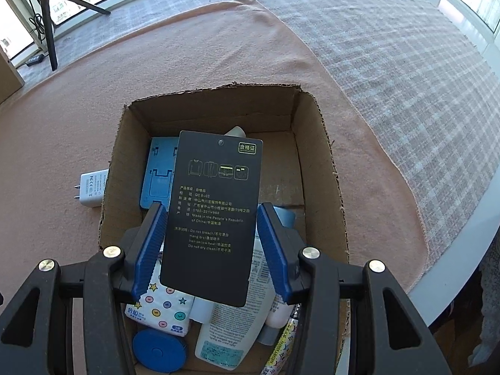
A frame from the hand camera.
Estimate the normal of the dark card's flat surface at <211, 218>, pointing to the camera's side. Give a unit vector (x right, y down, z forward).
[0.10, -0.12, -0.99]

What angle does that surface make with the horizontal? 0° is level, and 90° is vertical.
12 deg

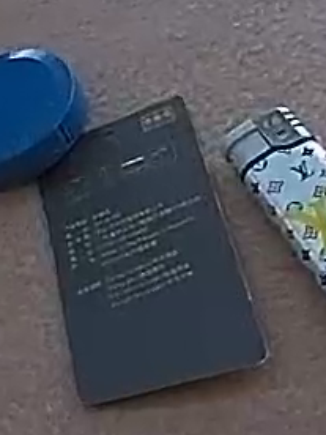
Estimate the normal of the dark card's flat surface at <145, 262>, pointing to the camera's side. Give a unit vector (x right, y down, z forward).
[-0.33, -0.57, -0.75]

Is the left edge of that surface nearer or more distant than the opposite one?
more distant

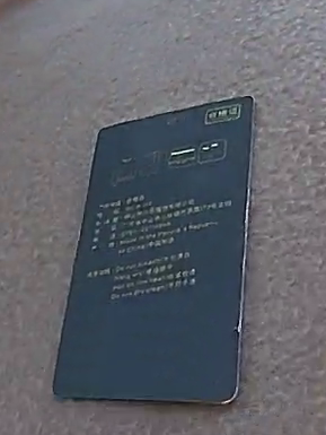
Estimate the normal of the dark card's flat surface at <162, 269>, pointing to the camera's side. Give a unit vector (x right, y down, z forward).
[-0.43, -0.60, -0.68]

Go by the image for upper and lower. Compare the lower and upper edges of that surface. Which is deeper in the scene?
upper

